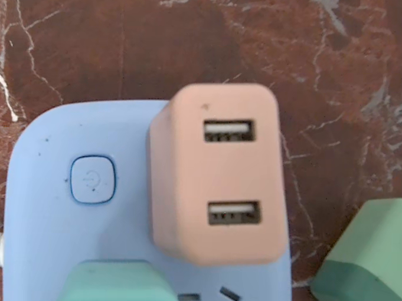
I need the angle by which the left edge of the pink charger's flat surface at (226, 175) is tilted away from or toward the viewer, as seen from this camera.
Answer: Toward the viewer by 19 degrees
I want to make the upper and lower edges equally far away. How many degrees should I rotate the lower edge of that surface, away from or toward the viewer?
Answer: Turn it away from the viewer by 5 degrees
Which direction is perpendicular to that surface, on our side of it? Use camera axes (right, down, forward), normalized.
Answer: (0.26, -0.13, -0.96)
